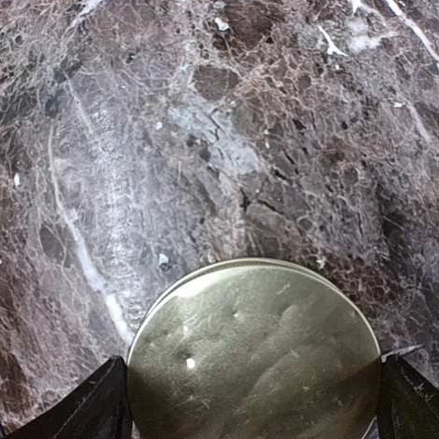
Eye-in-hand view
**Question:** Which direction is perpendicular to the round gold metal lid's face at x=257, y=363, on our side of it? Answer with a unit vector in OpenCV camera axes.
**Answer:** (-0.06, -0.17, -0.98)

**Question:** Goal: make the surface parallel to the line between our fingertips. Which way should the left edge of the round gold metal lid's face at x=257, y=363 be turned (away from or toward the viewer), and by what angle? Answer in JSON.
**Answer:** {"turn": "away", "degrees": 3}

